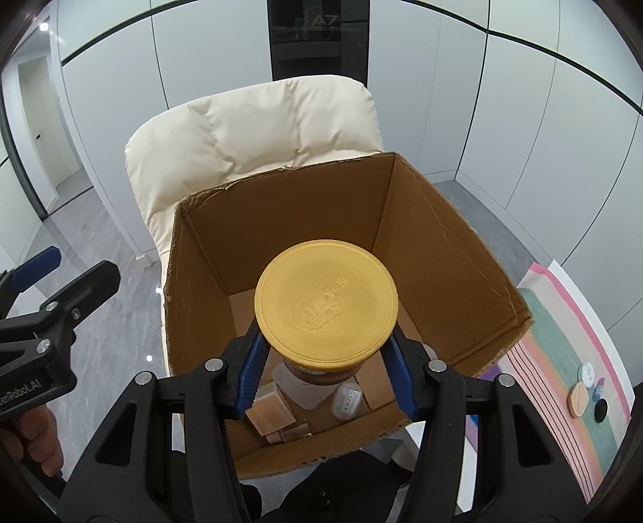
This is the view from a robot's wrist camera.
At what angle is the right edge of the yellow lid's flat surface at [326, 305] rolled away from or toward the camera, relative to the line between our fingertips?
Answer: Toward the camera by 1°.
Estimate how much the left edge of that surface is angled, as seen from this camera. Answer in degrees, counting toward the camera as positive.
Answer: 1
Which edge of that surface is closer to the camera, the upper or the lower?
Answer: The lower edge.
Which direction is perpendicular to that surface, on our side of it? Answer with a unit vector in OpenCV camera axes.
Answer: [-0.01, -0.55, -0.84]
